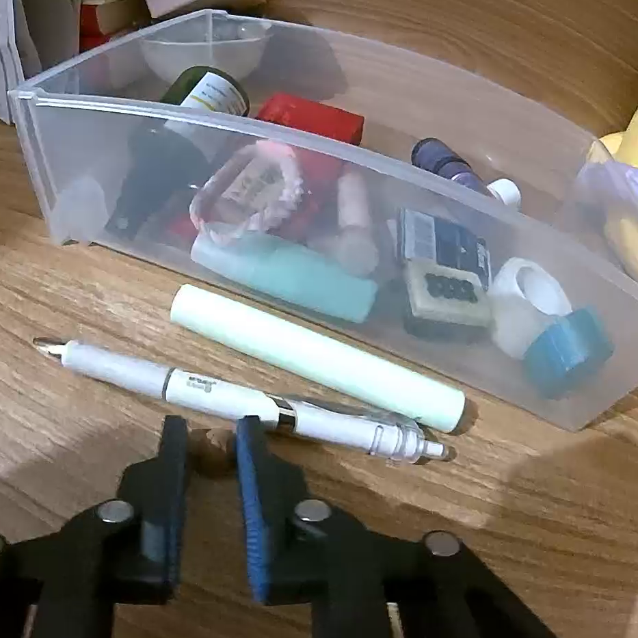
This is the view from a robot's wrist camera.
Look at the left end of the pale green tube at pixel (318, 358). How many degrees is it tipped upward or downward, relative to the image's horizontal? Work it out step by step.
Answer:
Ends: left (173, 301); right (461, 415)
Result: 22 degrees upward.
